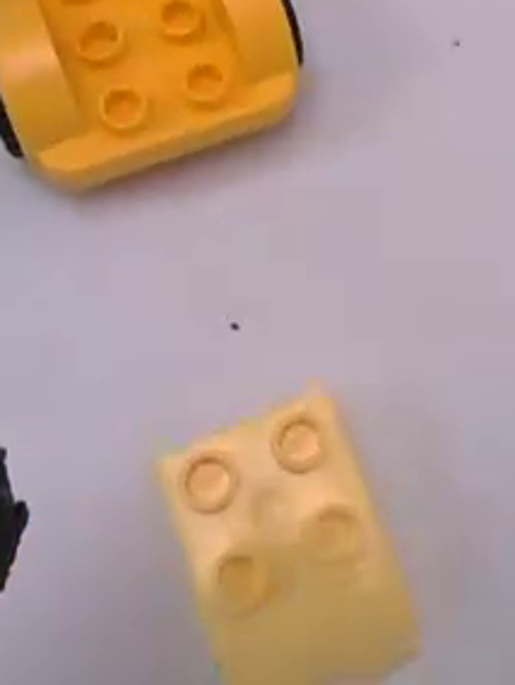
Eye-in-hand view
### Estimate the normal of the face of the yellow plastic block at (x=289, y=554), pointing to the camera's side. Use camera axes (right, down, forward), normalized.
x=0.01, y=-0.24, z=-0.97

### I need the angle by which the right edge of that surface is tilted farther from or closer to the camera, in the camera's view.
2 degrees farther

